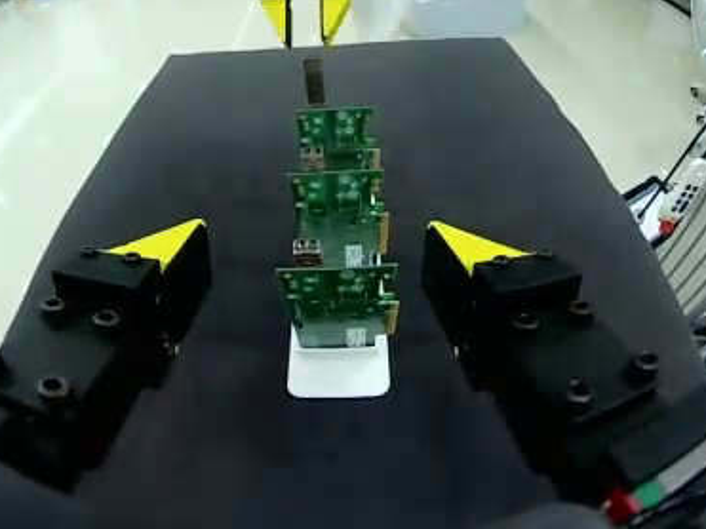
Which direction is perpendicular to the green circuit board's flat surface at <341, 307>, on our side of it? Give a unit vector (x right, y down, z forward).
(0.06, 0.82, -0.57)

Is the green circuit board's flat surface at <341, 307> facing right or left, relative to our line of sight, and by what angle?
4° right

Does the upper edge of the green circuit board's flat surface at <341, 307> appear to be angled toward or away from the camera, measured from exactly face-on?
toward the camera

